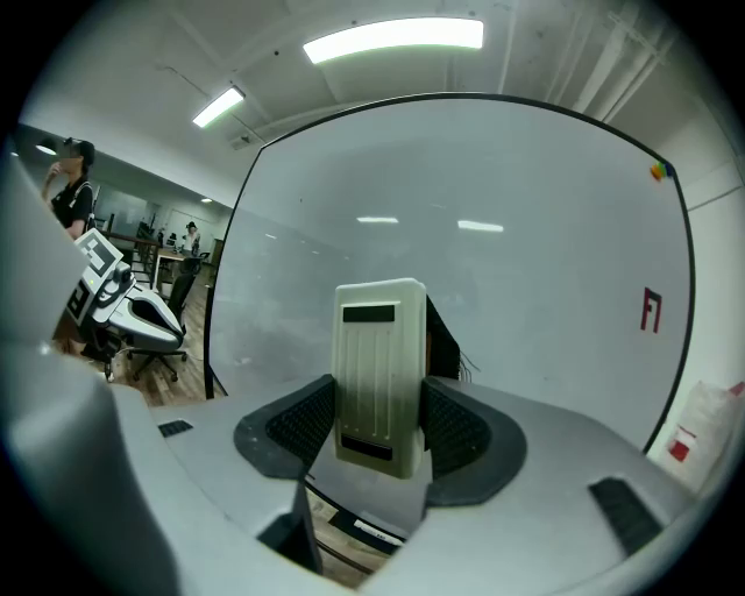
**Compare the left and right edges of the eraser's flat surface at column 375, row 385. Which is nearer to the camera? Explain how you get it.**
Normal (right, down, forward): (-0.35, -0.15, -0.92)
Result: The right edge

